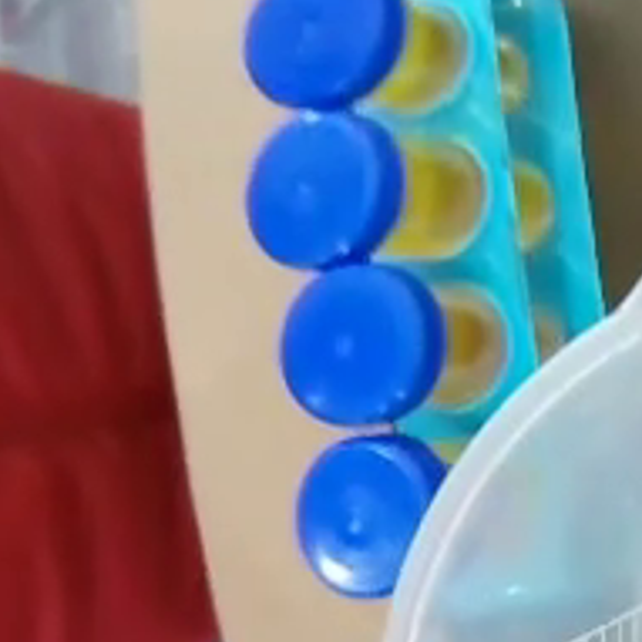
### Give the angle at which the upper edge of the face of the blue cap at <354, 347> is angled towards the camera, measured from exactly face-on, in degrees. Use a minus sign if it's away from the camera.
-3

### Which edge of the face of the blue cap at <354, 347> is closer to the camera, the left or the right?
right

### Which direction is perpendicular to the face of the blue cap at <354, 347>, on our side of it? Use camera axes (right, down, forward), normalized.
[-0.42, -0.07, -0.90]

